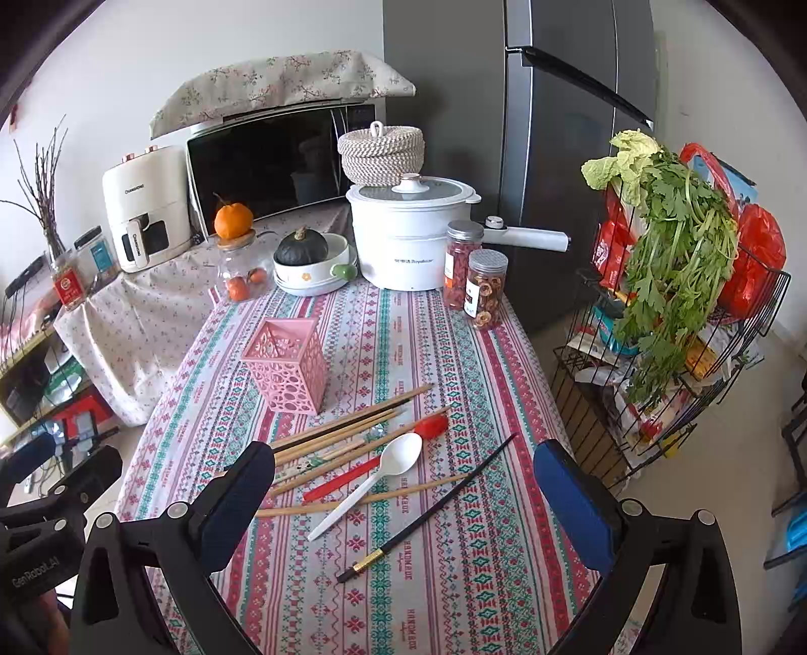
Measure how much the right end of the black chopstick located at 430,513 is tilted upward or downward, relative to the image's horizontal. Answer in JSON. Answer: {"direction": "up", "degrees": 40}
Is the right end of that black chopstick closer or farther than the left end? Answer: Farther.
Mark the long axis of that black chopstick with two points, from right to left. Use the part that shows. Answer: 514,433 and 337,581
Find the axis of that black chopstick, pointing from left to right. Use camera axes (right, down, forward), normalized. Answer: (0.76, -0.40, 0.51)
